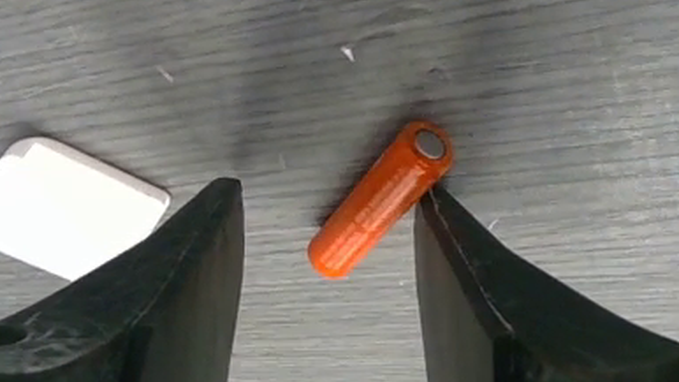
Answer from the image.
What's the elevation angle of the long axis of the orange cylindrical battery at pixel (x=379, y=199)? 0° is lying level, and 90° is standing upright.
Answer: 10°
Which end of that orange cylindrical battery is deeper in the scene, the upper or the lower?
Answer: lower
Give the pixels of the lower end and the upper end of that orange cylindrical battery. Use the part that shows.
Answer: (x=316, y=269) and (x=442, y=130)
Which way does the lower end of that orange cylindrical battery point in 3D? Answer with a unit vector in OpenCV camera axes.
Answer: x=-0.51, y=0.60, z=0.61
